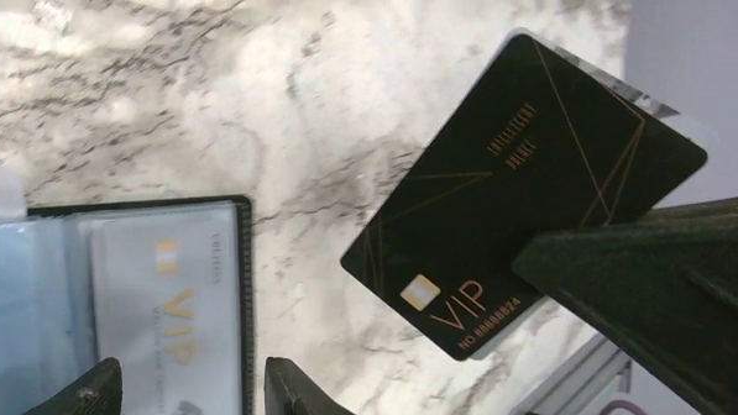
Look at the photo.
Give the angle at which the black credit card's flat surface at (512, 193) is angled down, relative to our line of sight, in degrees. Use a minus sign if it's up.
15
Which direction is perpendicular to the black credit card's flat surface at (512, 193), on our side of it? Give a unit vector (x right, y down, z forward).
x=-0.34, y=0.28, z=-0.90
